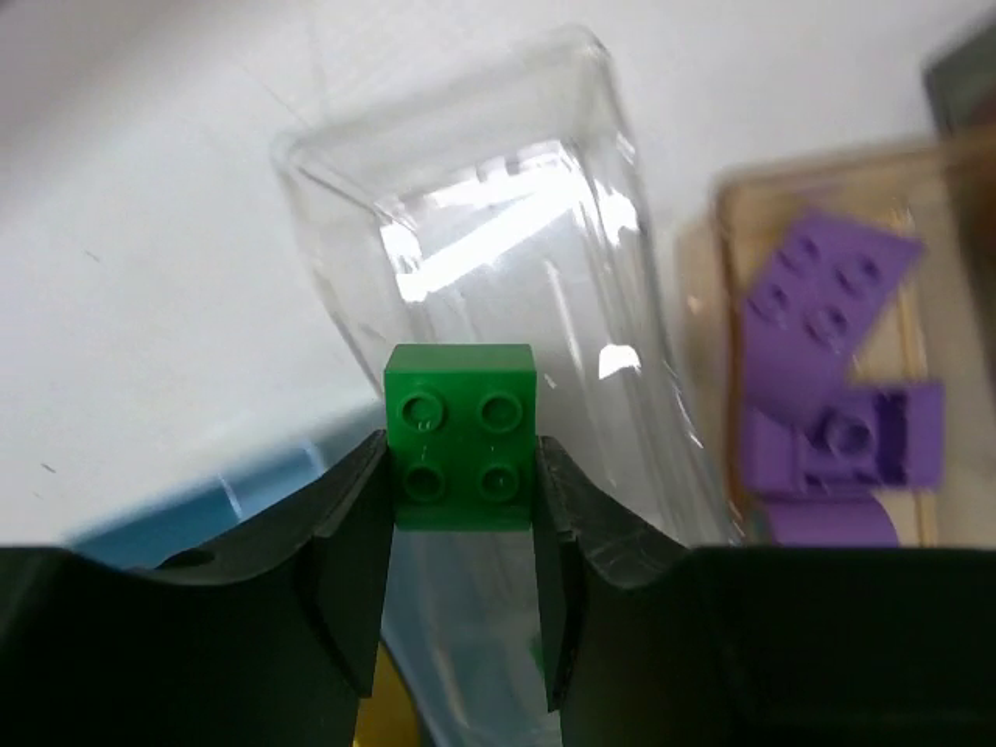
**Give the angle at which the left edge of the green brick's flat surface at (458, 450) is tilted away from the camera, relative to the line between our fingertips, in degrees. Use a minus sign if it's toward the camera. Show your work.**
Normal (right, down, forward): x=0.01, y=0.32, z=-0.95
Line between the fingertips: x=1.00, y=0.00, z=0.01
Result: 0

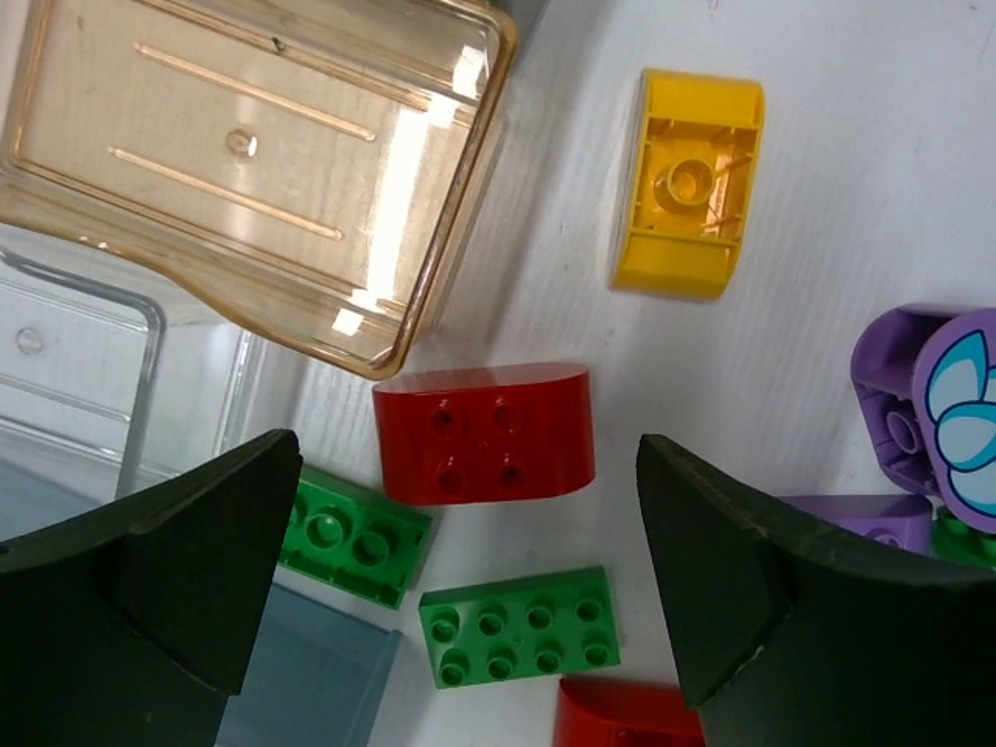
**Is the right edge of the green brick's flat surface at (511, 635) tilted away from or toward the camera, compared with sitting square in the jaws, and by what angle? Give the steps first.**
Normal (right, down, forward): x=-0.06, y=0.13, z=-0.99
Line between the fingertips: x=1.00, y=0.00, z=0.01
Result: Toward by 4 deg

